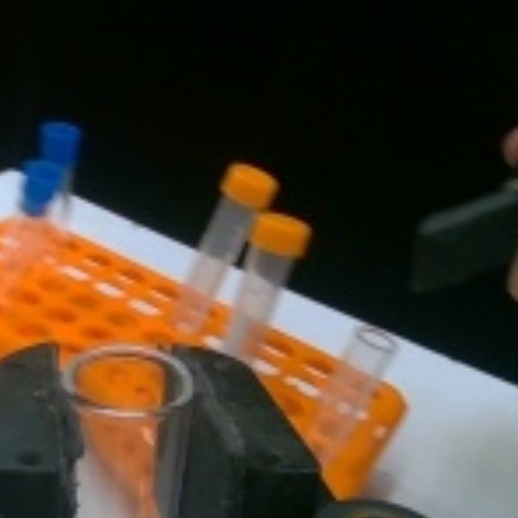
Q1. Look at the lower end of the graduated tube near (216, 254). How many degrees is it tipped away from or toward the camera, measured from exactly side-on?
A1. 27° away.

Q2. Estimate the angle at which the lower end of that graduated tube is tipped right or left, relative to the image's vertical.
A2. 25° left.

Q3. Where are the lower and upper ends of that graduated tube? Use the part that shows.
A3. (178, 335) and (256, 168)

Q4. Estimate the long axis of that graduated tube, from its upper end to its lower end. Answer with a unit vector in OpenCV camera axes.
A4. x=-0.39, y=0.81, z=0.43

